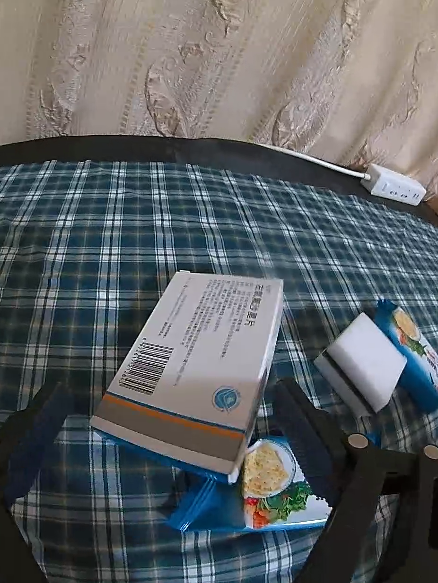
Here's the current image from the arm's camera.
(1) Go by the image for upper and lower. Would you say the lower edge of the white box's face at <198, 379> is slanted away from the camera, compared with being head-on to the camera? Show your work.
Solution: Normal (right, down, forward): [-0.11, -0.75, -0.65]
Result: No.
